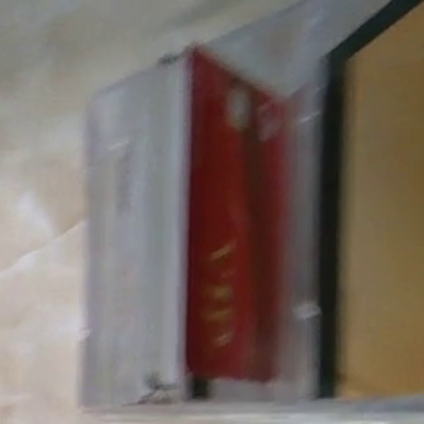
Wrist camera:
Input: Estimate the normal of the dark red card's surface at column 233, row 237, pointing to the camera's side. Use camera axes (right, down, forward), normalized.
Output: (0.76, -0.22, -0.61)
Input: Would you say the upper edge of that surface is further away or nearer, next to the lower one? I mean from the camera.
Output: further away
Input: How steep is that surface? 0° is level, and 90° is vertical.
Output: 68 deg
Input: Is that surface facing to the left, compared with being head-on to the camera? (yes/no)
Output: no
